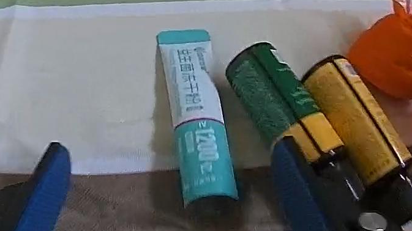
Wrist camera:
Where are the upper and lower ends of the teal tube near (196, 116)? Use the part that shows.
(181, 28) and (210, 203)
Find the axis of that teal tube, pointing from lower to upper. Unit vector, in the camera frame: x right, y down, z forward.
[-0.14, -0.75, 0.64]
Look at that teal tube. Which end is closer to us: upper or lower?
the lower end
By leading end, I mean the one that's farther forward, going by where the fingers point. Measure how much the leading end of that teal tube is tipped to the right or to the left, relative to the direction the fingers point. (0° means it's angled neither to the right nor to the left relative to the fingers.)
to the left by 4 degrees
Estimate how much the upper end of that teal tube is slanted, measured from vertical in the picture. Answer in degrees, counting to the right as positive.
-9
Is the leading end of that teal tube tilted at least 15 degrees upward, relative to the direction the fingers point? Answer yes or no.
yes
